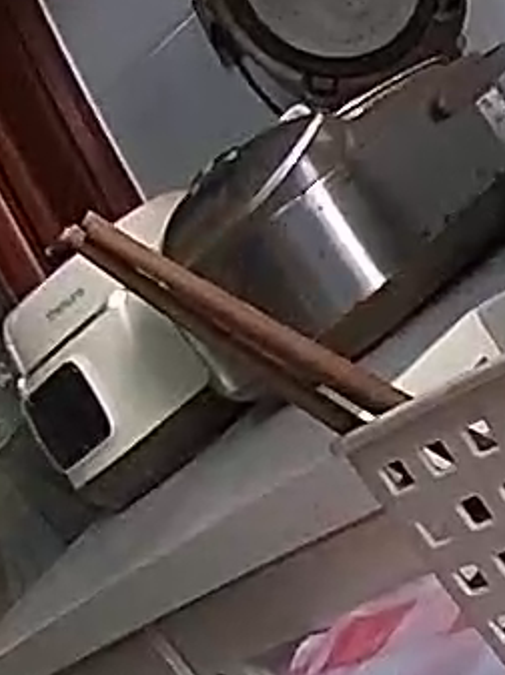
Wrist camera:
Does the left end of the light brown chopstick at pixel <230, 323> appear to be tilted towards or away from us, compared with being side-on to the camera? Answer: towards
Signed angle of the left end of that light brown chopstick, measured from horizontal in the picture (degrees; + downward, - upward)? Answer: -32
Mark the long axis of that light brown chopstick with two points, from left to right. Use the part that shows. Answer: <69, 222> and <395, 423>
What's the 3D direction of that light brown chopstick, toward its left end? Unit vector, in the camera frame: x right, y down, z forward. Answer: (-0.84, -0.49, -0.23)
